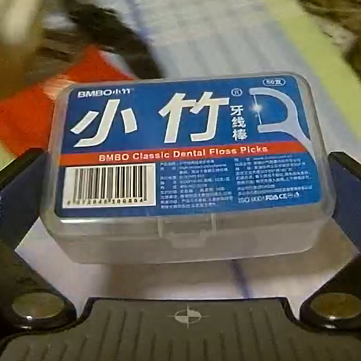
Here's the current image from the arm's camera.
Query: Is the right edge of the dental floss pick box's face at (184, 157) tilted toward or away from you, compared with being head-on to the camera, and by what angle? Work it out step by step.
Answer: Normal (right, down, forward): (-0.03, -0.50, -0.86)
Result: 2 degrees toward.
